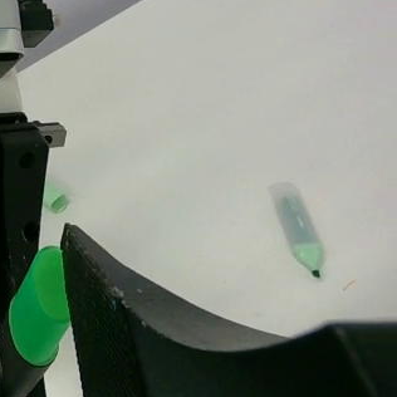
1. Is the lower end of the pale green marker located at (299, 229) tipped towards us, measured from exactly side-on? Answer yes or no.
Yes
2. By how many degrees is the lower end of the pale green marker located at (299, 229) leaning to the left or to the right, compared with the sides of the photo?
Right by 22 degrees
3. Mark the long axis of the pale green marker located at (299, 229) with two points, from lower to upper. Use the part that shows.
(318, 277) and (280, 183)
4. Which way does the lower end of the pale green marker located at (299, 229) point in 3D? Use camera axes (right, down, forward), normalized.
x=0.16, y=0.75, z=-0.65
